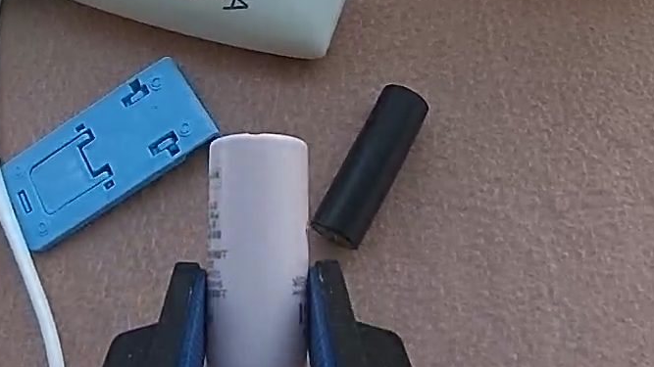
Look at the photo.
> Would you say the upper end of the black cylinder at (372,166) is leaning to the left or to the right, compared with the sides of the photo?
right
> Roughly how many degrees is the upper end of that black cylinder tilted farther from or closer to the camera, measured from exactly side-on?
20 deg farther
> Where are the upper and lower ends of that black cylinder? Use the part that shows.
(412,91) and (330,240)
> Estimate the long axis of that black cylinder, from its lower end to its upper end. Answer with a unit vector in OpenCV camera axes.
[0.48, -0.83, 0.28]
